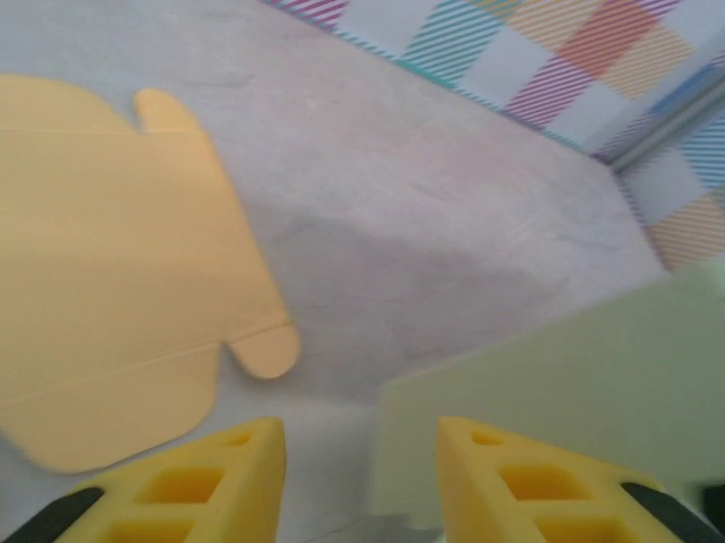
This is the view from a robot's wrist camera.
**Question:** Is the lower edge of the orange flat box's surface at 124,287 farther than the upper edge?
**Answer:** Nope.

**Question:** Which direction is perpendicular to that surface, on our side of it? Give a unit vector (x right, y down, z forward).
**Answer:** [0.51, -0.49, -0.71]

